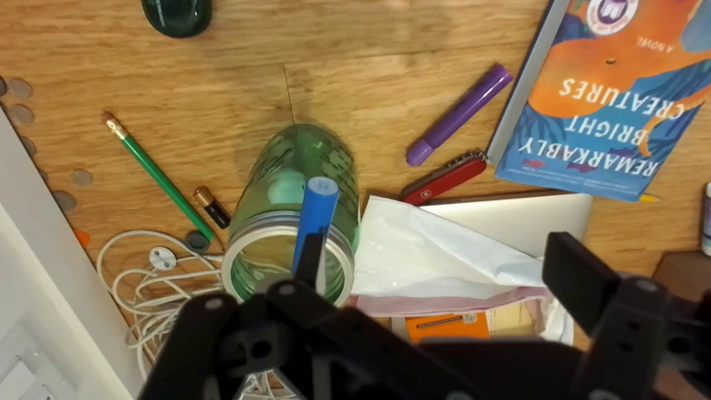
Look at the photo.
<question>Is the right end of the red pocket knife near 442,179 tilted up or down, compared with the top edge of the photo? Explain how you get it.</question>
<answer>Ends: right 485,156; left 402,202
Result: Up</answer>
